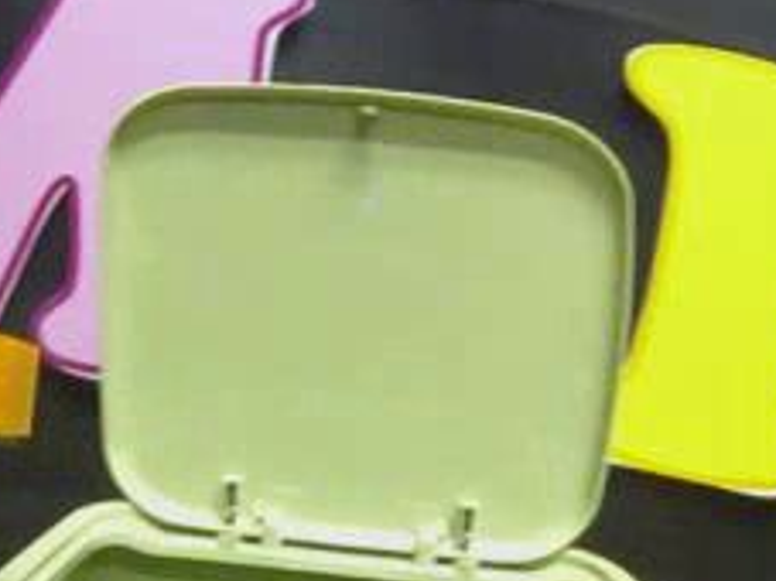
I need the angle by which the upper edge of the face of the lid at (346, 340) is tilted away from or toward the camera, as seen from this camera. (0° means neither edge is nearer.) Toward the camera by 4 deg
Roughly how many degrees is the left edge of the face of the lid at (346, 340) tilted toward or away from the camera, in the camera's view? Away from the camera by 2 deg
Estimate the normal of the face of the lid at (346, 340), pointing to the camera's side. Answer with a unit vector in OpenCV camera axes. x=0.00, y=0.02, z=-1.00
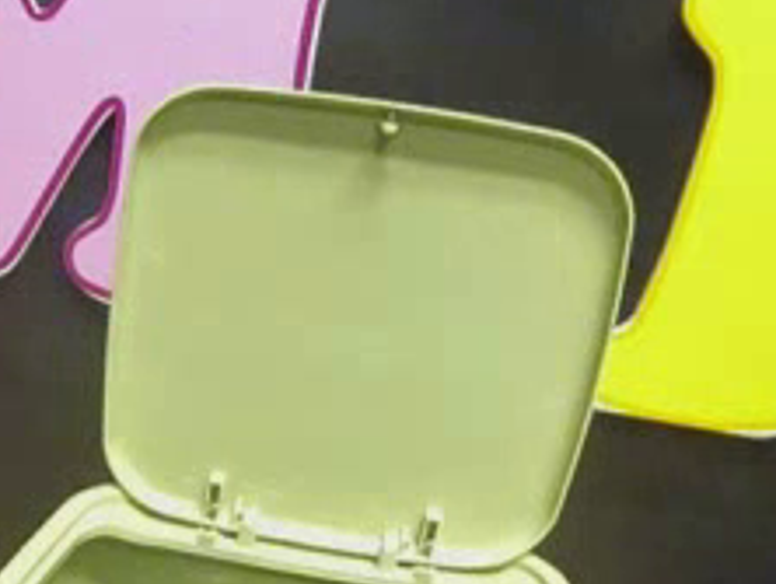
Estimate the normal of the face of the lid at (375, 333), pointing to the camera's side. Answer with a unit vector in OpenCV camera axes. x=-0.08, y=0.24, z=-0.97
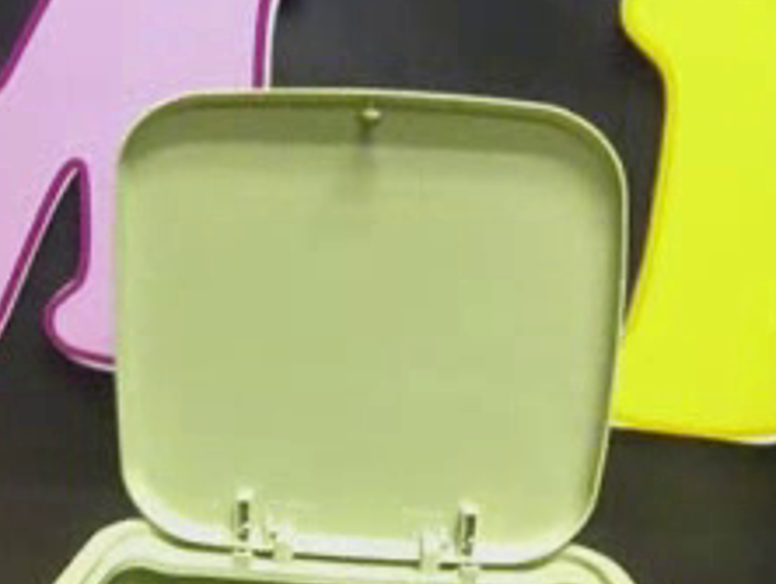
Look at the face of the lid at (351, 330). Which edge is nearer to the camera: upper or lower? The upper edge
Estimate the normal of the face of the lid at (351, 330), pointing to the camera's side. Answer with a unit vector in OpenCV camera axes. x=-0.01, y=0.13, z=-0.99
